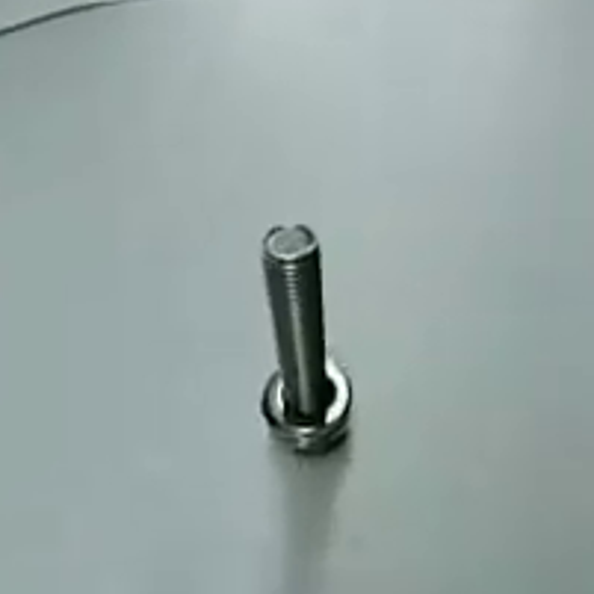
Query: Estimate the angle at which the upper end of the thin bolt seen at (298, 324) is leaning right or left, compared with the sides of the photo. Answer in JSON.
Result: {"direction": "left", "degrees": 7}
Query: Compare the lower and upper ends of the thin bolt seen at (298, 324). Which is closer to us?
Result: upper
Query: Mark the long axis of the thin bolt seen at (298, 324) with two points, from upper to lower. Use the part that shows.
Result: (285, 225) and (311, 425)
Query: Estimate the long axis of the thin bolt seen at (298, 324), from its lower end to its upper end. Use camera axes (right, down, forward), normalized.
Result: [-0.08, -0.68, -0.73]
